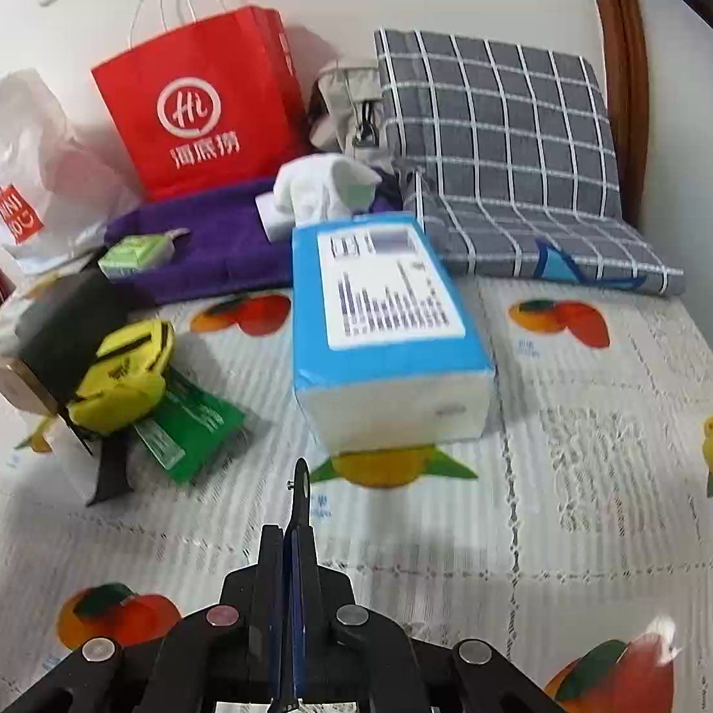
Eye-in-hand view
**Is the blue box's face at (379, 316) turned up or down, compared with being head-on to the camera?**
up

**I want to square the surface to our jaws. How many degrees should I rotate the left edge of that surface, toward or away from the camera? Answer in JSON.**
{"turn": "toward", "degrees": 13}

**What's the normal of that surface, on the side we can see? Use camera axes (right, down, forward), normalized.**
(-0.09, -0.70, -0.71)

